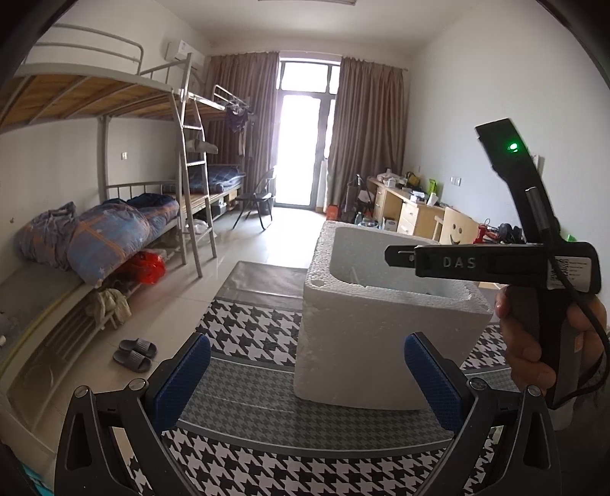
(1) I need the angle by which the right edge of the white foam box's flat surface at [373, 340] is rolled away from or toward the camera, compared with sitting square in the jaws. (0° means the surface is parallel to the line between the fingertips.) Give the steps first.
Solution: Normal (right, down, forward): x=-0.17, y=0.38, z=-0.91
Line between the fingertips: x=1.00, y=0.01, z=0.00
Result: 10° toward.
